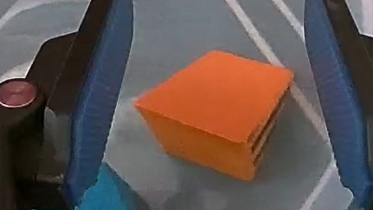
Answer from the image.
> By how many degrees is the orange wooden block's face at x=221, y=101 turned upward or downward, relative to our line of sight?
42° up
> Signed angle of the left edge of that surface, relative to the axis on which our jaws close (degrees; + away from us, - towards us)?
0
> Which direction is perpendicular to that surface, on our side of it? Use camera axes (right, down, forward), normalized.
x=-0.02, y=-0.66, z=-0.75
